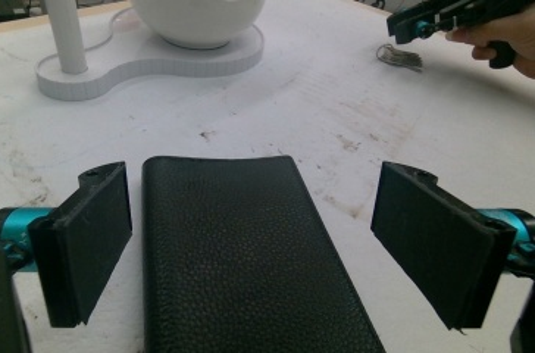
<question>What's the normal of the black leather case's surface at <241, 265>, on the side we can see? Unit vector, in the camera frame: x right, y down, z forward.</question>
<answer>x=0.22, y=-0.72, z=-0.66</answer>
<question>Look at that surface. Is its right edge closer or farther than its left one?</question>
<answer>farther</answer>
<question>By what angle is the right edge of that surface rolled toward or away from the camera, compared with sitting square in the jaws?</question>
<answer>7 degrees away</answer>
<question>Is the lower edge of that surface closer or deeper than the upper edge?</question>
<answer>closer</answer>
